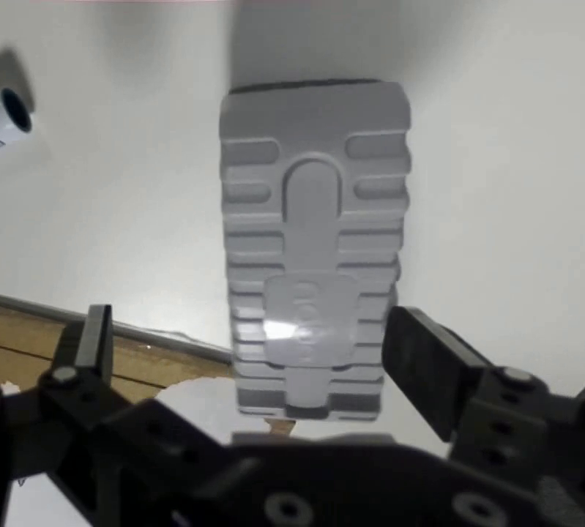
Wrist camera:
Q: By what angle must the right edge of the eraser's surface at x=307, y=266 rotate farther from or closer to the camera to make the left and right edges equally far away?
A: Turn it closer to the camera by 7°.
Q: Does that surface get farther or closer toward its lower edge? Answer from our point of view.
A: Farther.
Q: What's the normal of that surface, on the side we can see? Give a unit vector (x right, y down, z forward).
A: [0.08, 0.45, -0.89]
